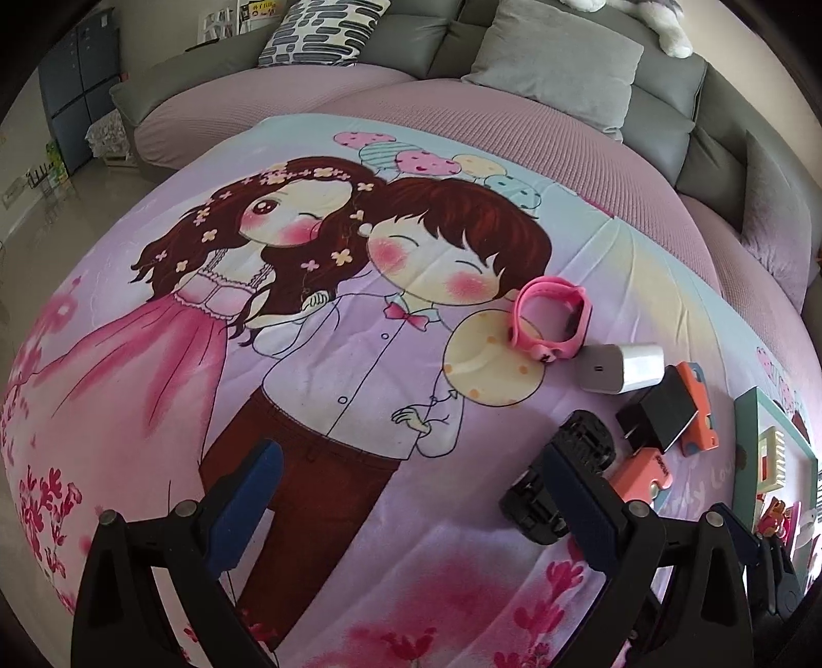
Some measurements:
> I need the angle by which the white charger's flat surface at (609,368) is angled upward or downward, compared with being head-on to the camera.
Down by 4°.
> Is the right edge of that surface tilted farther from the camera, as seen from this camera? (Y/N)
N
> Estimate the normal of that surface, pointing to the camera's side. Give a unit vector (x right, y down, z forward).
[-0.98, 0.02, -0.20]
